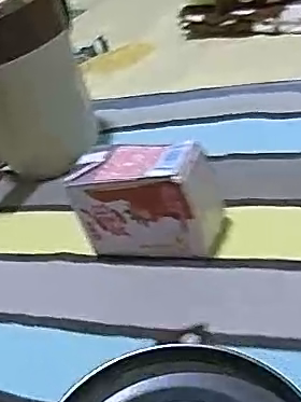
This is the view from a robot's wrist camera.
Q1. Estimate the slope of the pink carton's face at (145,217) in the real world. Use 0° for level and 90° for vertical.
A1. 89°

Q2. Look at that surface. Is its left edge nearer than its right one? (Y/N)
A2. N

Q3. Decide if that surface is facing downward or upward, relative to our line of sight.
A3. downward

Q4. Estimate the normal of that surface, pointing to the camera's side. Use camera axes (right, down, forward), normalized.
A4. x=-0.37, y=0.56, z=-0.74

